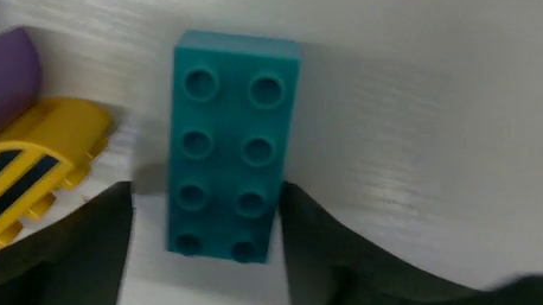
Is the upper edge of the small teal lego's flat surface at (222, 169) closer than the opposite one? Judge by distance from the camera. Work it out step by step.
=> Normal (right, down, forward): (0.04, 0.45, -0.89)
Result: yes
